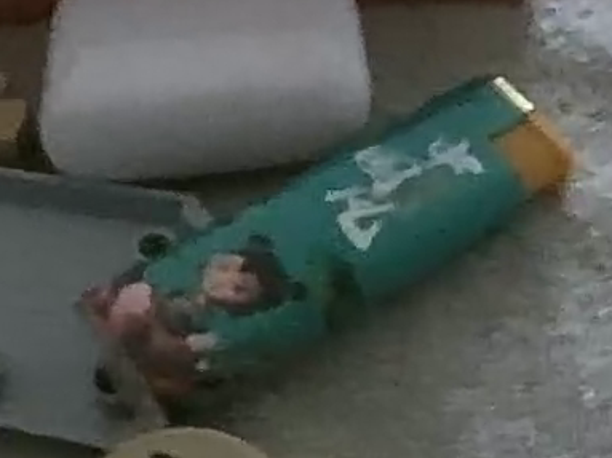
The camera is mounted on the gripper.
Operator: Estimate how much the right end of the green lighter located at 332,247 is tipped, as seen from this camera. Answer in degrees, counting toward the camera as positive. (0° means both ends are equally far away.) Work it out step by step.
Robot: Ends: right 550,115; left 112,378
Axis, left to right (right, down, forward): x=0.80, y=-0.47, z=0.37
Result: -24
